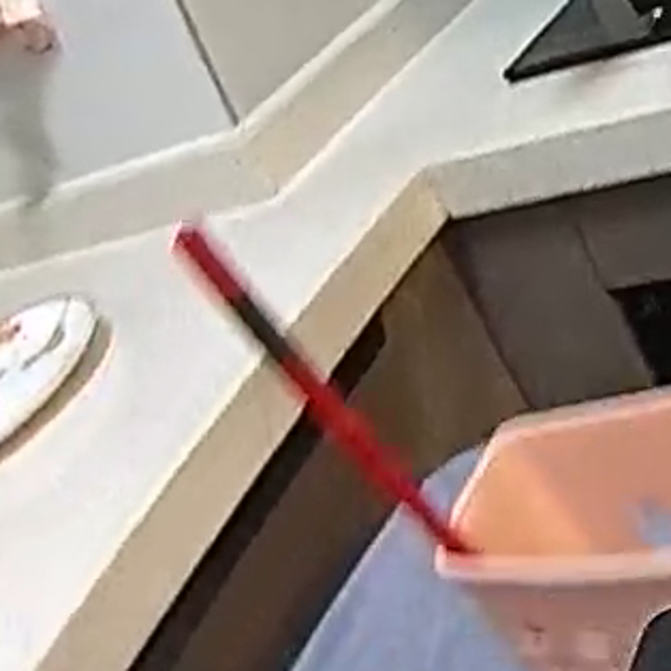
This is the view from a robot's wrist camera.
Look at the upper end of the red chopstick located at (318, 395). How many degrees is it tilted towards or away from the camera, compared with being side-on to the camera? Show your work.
Ends: upper (181, 226); lower (464, 557)
Axis, lower to upper (right, down, forward): x=-0.64, y=-0.74, z=-0.20
Result: Towards by 14 degrees

